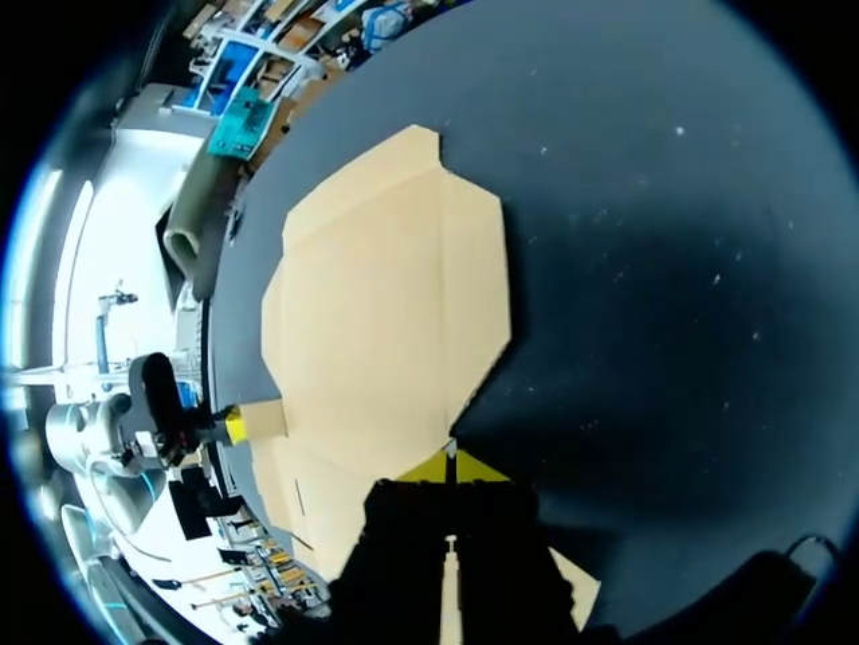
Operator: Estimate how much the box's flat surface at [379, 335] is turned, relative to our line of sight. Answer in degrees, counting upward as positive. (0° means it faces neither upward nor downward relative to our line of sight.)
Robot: 3
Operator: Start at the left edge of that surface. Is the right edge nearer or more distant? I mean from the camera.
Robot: Nearer
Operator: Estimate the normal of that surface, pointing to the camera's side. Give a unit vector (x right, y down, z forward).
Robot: (-0.61, -0.07, -0.79)
